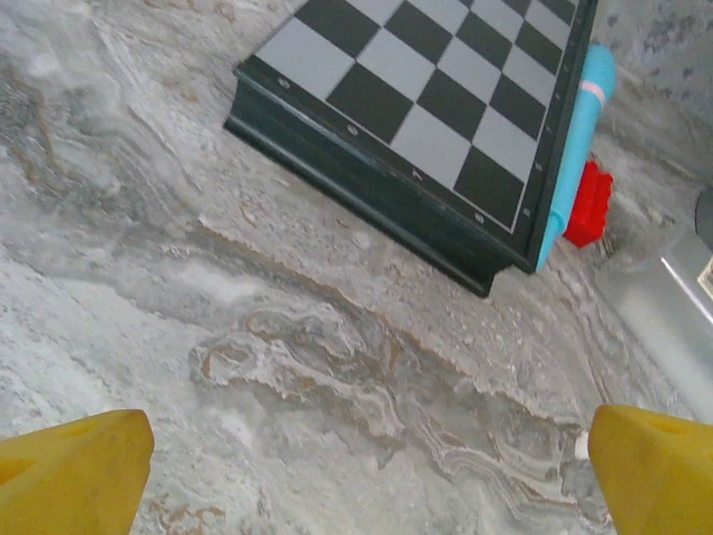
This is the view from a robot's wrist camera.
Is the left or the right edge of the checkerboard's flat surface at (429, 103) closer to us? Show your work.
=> Normal (right, down, forward): x=0.38, y=-0.38, z=-0.84
Result: The left edge.
